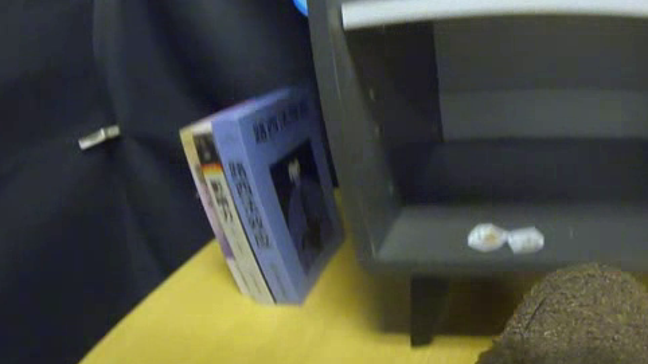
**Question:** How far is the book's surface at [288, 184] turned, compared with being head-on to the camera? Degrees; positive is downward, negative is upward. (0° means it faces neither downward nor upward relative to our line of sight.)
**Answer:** -4

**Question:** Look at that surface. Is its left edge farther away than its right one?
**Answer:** Nope.

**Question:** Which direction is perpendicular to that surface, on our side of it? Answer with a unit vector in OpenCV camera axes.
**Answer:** (0.88, -0.04, -0.48)

